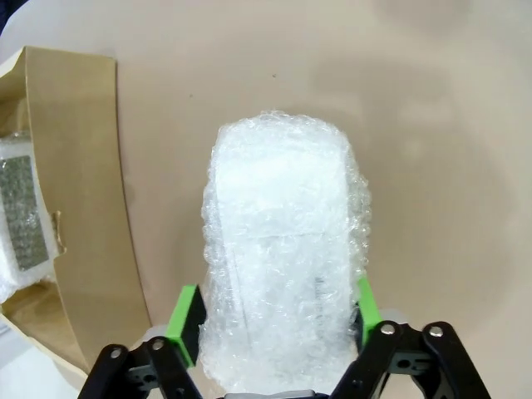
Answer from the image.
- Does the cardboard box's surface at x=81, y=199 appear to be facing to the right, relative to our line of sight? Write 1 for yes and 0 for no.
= 1
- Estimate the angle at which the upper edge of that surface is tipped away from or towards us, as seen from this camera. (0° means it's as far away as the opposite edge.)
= 2° towards
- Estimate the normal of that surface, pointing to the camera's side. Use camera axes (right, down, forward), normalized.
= (0.96, 0.03, -0.29)
